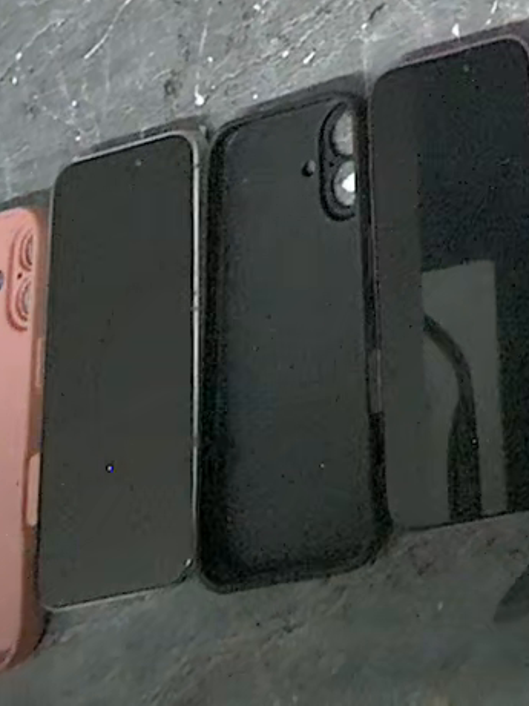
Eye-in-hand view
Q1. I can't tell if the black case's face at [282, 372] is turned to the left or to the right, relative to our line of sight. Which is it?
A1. to the left

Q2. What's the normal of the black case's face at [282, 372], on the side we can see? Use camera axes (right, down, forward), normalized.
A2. [-0.66, 0.07, -0.75]

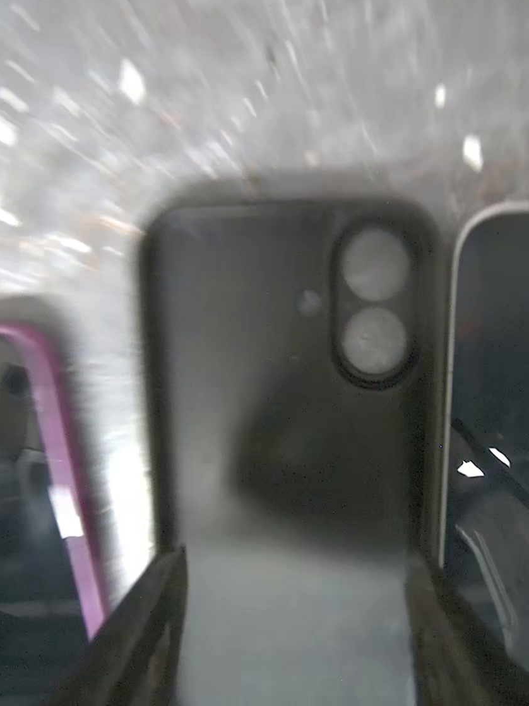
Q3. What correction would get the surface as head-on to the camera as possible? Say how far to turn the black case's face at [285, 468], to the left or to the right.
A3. turn it 5° to the right

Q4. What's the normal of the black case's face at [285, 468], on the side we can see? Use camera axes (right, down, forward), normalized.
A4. [-0.13, 0.21, -0.97]

